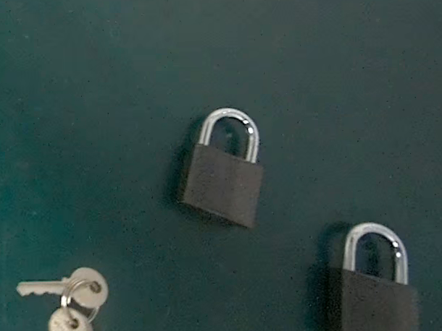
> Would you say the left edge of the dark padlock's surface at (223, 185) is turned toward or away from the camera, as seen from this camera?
toward
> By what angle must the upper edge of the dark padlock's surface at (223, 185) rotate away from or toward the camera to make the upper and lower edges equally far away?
turn it 5 degrees toward the camera
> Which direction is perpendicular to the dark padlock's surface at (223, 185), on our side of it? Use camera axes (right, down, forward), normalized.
x=0.50, y=-0.11, z=-0.86
